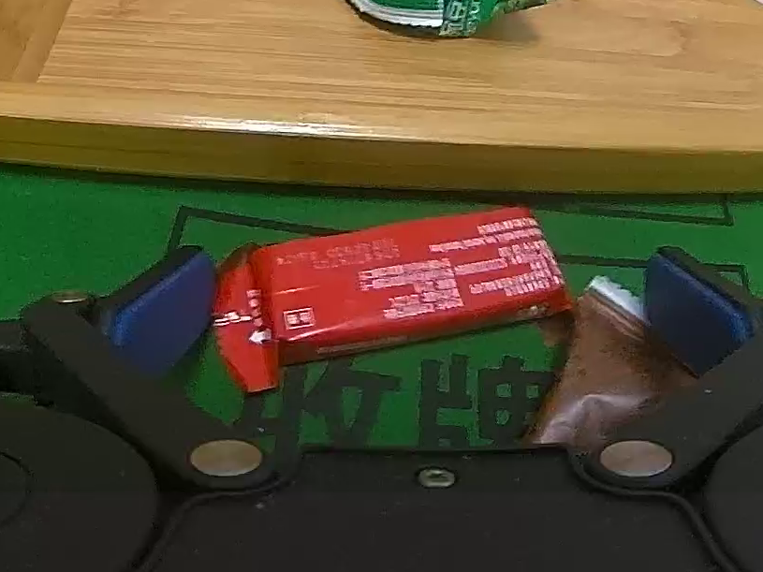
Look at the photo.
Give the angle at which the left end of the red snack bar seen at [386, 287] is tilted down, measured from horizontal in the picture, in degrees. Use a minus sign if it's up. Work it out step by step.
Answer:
Ends: left [212, 314]; right [559, 252]
Result: 10
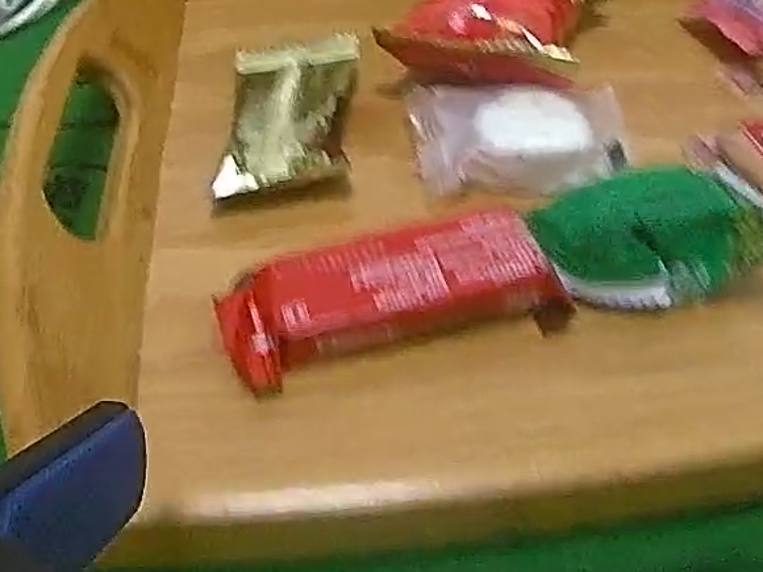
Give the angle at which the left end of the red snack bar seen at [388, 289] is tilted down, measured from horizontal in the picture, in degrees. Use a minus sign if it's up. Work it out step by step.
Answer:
Ends: left [220, 332]; right [555, 245]
Result: 15
